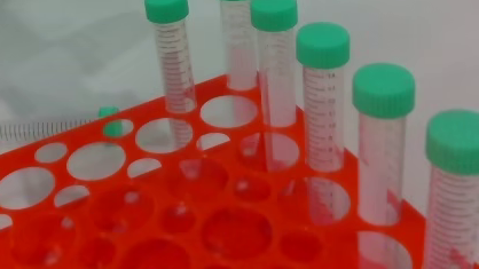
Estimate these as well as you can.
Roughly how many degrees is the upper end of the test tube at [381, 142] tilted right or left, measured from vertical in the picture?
1° right
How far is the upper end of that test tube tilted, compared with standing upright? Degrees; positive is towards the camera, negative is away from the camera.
8
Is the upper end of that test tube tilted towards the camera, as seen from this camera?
yes
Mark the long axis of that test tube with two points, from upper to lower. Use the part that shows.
[382, 63] and [379, 225]
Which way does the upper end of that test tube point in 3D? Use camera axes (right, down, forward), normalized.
x=-0.08, y=-0.68, z=-0.72
